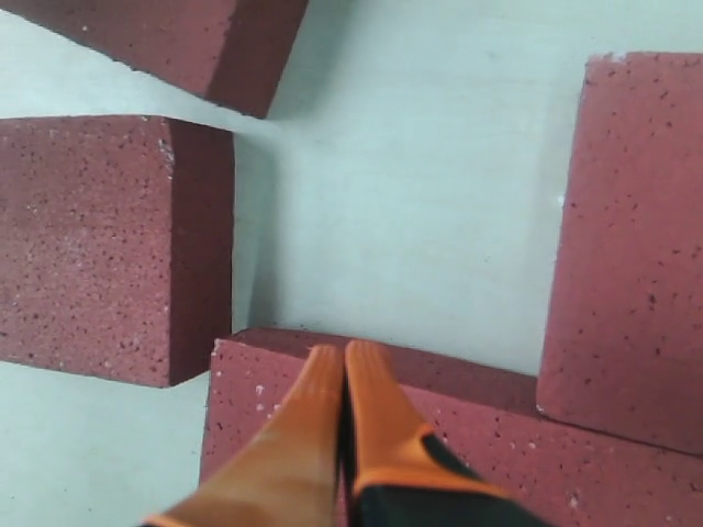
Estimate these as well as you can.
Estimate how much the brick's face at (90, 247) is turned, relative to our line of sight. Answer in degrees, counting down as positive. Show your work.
Normal (right, down, forward): (-0.35, 0.08, -0.93)
Result: 4
